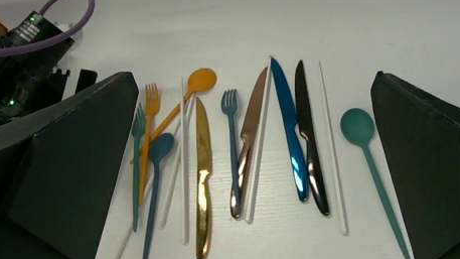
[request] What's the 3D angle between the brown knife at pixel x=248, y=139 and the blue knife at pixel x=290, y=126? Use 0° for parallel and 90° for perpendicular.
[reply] 18°
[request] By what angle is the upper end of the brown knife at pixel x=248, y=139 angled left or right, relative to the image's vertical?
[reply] Right by 10°
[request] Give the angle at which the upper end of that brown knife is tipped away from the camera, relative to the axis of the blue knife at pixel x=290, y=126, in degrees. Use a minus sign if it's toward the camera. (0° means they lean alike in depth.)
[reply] -4
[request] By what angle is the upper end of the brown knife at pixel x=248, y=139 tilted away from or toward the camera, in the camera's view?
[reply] Away by 21°
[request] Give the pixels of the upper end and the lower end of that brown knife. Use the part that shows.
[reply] x=261, y=67 and x=234, y=218
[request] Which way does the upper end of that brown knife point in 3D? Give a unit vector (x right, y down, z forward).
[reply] x=0.19, y=-0.91, z=0.36
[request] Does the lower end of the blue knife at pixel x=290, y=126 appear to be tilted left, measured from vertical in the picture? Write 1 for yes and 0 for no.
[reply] 0
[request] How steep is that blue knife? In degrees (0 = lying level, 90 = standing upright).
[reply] 0°
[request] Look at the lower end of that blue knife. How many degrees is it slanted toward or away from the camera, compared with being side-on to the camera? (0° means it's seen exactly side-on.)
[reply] Toward by 26°
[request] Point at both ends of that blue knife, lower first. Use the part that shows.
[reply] x=306, y=200 and x=275, y=58
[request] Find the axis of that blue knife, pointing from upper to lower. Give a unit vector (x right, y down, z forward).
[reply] x=0.10, y=0.89, z=-0.45
